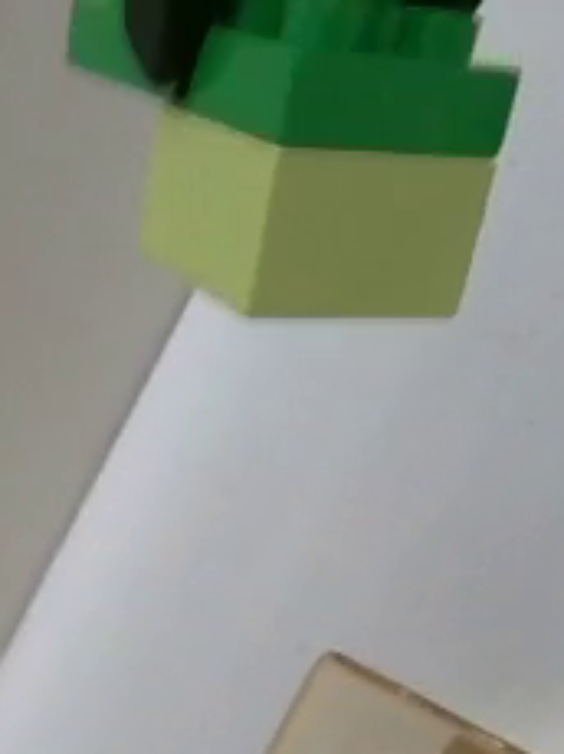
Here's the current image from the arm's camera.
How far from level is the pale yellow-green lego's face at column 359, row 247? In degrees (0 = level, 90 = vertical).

90 degrees

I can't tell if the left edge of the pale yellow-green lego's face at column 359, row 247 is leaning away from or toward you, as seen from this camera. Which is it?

Toward

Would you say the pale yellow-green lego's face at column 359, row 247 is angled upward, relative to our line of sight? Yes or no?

No

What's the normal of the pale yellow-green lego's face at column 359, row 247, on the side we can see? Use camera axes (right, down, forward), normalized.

x=0.49, y=0.32, z=-0.81

